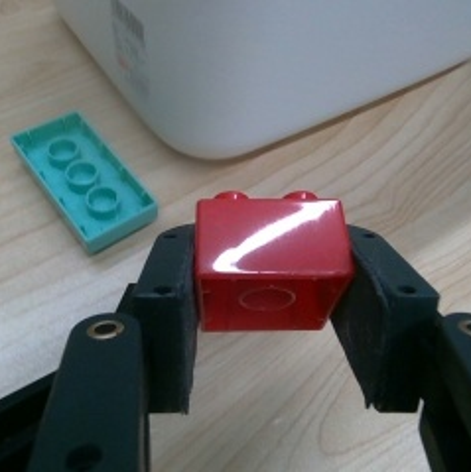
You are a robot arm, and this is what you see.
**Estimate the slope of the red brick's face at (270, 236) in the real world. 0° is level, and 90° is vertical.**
7 degrees

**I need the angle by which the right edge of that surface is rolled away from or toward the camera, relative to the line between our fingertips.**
0 degrees

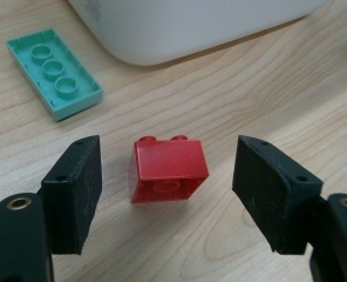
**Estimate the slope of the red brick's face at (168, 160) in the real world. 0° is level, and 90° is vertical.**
1 degree

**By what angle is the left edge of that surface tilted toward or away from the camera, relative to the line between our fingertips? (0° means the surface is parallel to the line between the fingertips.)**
8 degrees toward

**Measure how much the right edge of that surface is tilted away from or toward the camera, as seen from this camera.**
15 degrees away

